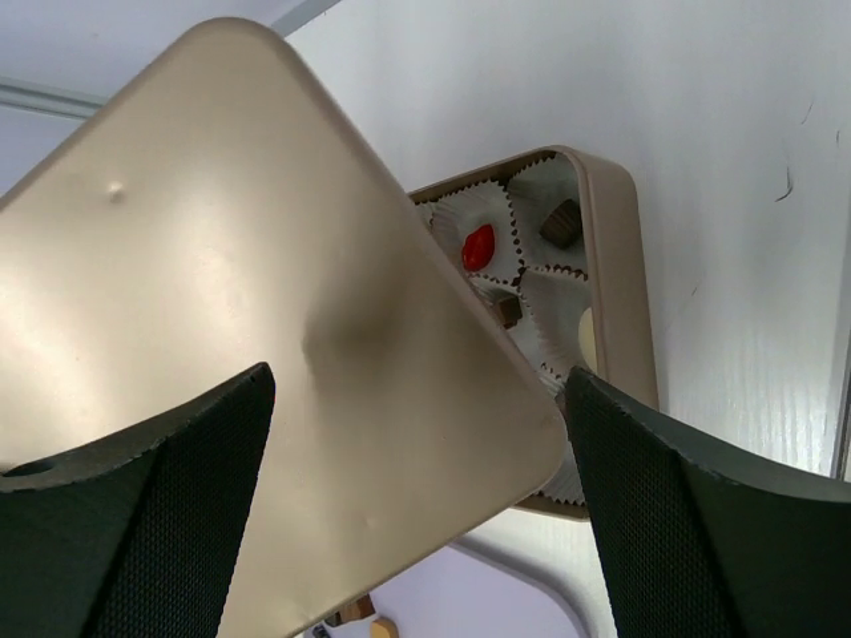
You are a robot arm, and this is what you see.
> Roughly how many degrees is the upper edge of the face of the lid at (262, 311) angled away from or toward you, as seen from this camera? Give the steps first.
Normal (right, down, forward): x=-0.05, y=0.26, z=-0.96
Result: Toward by 15°
